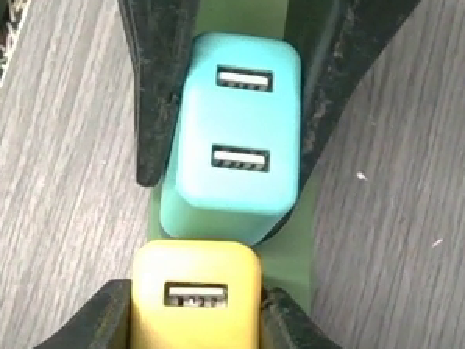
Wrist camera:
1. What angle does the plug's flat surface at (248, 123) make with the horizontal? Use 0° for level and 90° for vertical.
10 degrees
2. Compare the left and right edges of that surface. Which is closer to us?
Left
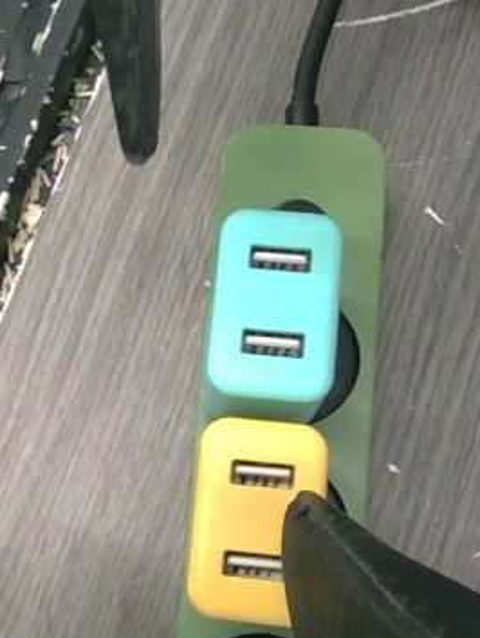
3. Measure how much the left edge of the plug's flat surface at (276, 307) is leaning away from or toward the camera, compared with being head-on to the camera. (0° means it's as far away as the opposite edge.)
5 degrees toward
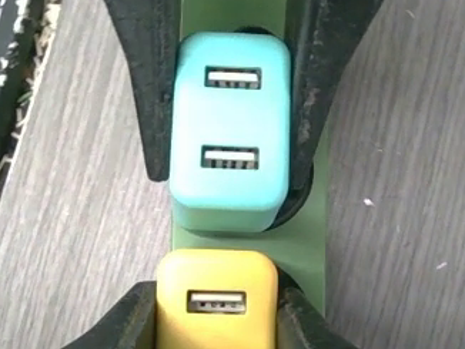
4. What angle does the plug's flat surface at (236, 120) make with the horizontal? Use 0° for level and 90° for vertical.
7 degrees
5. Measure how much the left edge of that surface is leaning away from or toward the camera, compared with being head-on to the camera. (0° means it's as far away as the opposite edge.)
3 degrees toward
